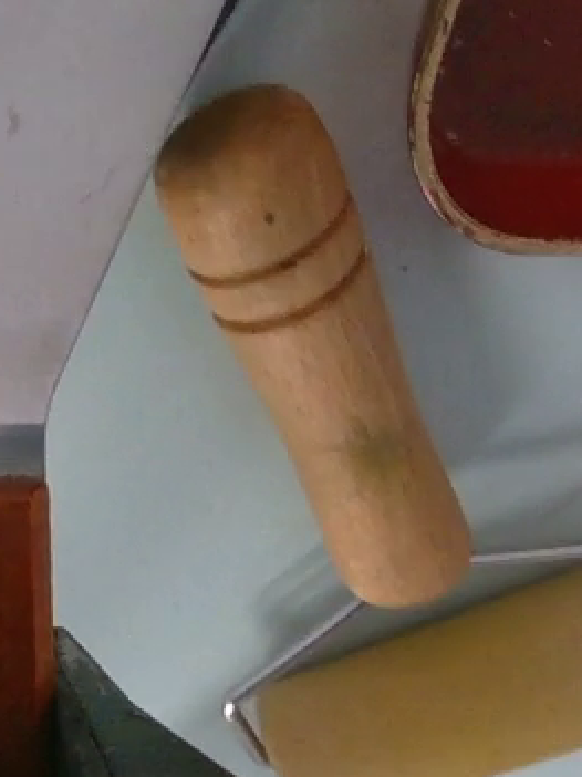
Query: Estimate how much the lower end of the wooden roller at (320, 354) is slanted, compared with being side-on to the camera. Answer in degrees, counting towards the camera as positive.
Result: -39
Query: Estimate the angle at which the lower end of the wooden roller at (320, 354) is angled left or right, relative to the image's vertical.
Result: right by 24 deg
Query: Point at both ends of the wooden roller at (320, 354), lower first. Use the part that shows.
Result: (429, 599) and (208, 107)
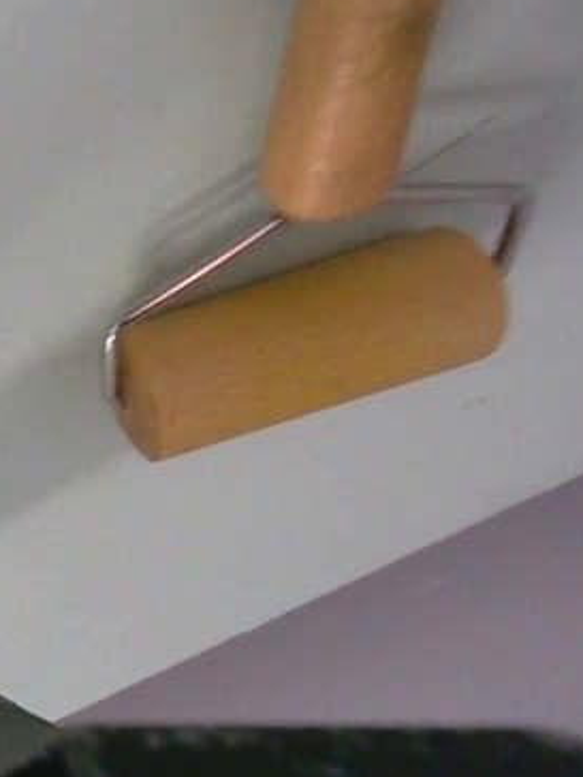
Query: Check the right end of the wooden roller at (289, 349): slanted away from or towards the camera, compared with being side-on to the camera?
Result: away from the camera
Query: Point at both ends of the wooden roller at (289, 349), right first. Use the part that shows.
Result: (502, 280) and (115, 405)
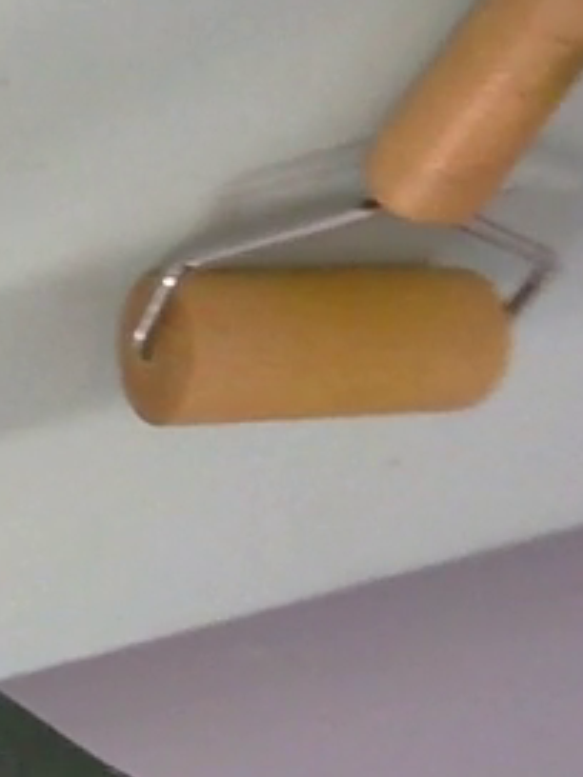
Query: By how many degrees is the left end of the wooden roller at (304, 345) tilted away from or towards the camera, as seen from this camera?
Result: towards the camera by 35 deg
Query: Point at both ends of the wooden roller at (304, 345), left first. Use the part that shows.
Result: (120, 354) and (510, 335)
